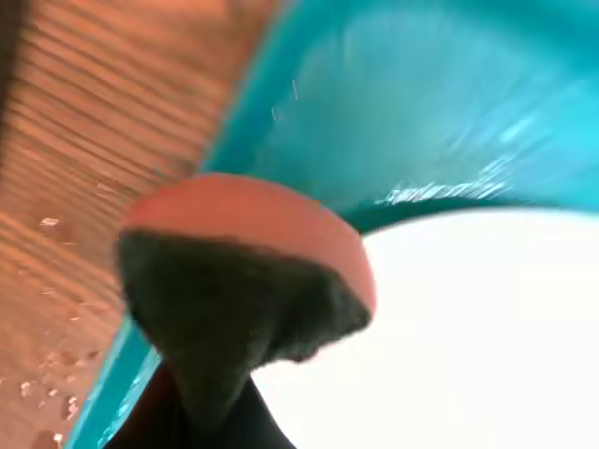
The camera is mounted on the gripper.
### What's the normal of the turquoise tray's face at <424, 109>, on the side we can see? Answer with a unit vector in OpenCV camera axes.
(-0.04, 0.26, -0.96)

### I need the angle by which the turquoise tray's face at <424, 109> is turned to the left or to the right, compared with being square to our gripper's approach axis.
16° to the left

